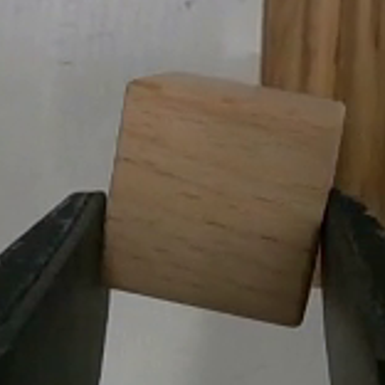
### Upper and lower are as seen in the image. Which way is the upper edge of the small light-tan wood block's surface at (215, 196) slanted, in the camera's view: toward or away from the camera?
Toward

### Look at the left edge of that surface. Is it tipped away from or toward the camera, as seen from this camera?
Away

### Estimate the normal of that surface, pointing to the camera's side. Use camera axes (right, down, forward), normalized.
[-0.19, 0.22, -0.96]

